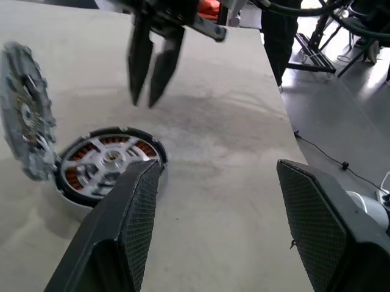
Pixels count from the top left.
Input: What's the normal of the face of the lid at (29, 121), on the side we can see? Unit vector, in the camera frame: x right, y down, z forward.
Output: x=0.99, y=-0.07, z=0.09
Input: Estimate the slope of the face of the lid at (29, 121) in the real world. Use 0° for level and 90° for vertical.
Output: 85 degrees.
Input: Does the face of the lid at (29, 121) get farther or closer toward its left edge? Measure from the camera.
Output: Closer.
